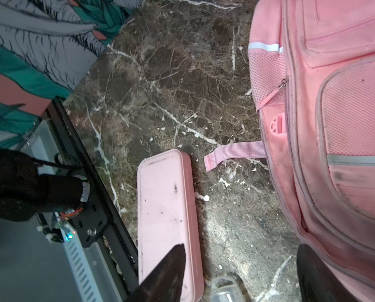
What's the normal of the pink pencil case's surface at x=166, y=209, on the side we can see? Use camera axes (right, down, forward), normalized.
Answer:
(-0.56, -0.26, -0.79)
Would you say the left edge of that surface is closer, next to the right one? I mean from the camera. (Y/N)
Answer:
N
